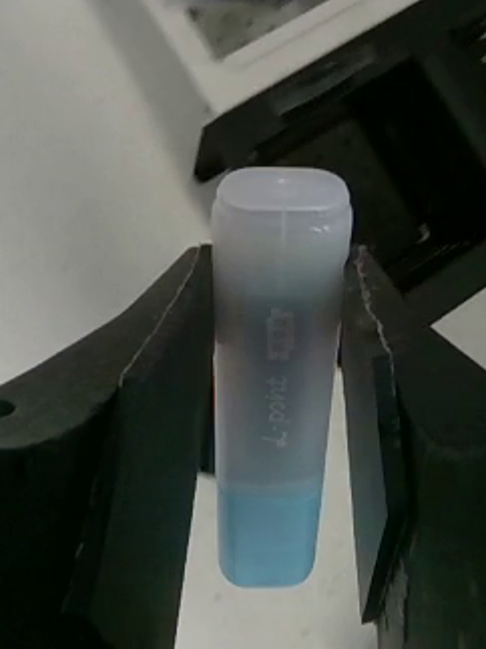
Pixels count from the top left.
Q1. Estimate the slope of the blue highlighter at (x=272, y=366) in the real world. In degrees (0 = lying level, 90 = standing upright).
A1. 40°

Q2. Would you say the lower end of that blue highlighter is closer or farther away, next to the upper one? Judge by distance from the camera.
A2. Farther away

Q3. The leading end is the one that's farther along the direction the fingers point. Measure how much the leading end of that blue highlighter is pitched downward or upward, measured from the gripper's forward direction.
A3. Upward by 71°

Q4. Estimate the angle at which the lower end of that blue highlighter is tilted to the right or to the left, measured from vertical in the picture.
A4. To the left by 3°

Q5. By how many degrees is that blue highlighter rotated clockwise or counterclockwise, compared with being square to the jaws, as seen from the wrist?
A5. Clockwise by 3°

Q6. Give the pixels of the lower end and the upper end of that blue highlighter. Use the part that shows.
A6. (x=261, y=587) and (x=281, y=167)

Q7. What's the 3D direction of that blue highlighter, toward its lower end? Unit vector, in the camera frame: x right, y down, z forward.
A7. x=-0.01, y=0.73, z=0.68

